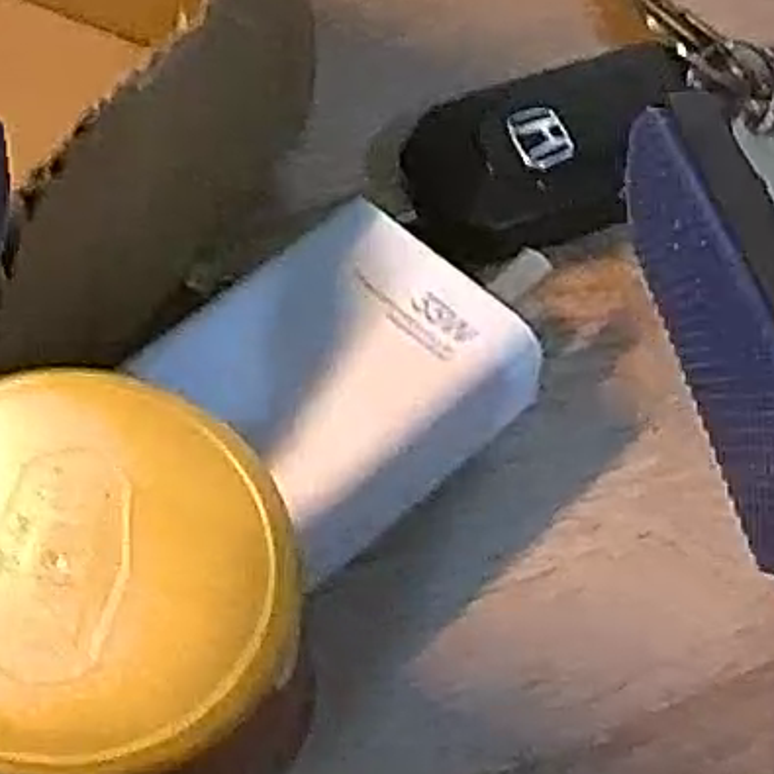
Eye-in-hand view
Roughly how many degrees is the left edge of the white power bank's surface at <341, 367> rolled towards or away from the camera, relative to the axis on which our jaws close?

4° away.

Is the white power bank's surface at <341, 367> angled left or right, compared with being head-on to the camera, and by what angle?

3° left.

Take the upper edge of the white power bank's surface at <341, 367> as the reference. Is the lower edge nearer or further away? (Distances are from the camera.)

Nearer.

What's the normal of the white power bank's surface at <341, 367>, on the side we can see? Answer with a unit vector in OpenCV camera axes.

[-0.01, -0.47, -0.88]

